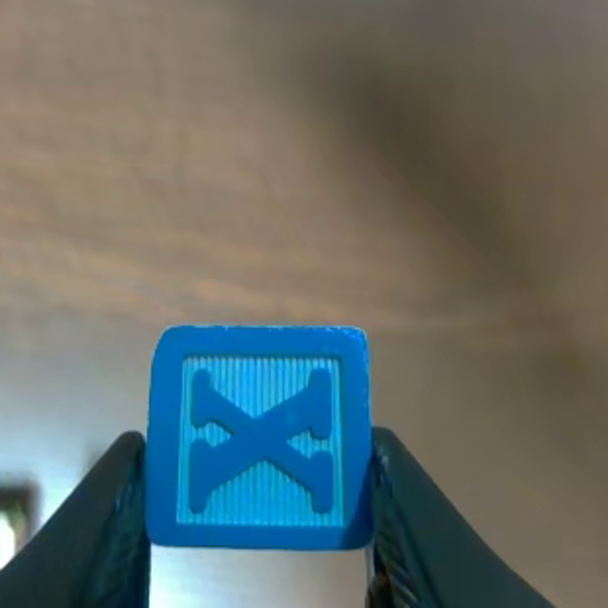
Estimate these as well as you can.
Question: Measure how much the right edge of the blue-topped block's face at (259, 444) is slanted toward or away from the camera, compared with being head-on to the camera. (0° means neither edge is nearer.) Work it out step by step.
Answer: Normal (right, down, forward): x=0.08, y=-0.26, z=-0.96
Result: Away by 1°

